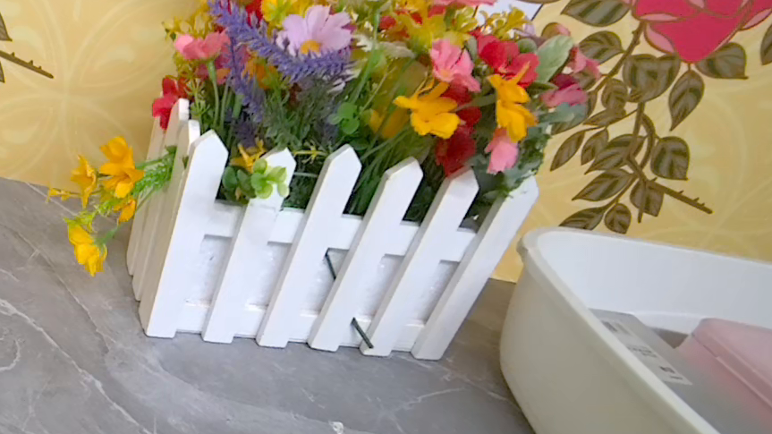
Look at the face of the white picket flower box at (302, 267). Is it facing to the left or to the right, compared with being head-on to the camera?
Right.
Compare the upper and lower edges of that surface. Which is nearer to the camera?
Upper.
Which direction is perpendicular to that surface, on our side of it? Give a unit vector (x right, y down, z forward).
(0.45, 0.50, -0.74)
